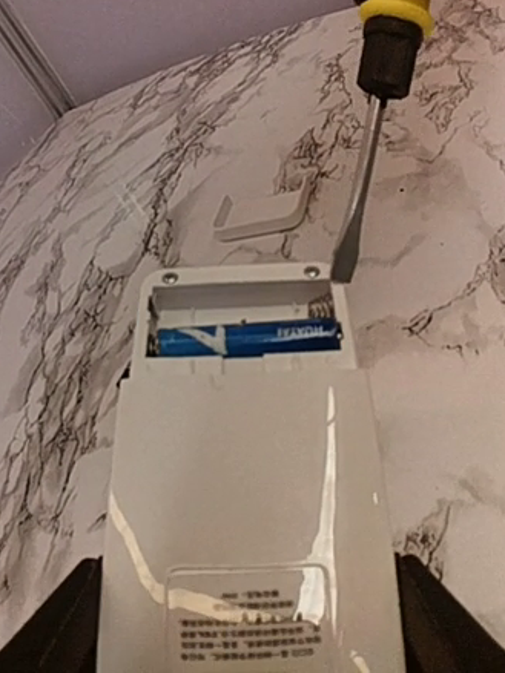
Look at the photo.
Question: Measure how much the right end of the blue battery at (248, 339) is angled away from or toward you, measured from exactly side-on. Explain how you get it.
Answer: Ends: right (340, 335); left (156, 343)
Axis, left to right (right, down, forward): [1.00, -0.04, 0.00]
Result: 0 deg.

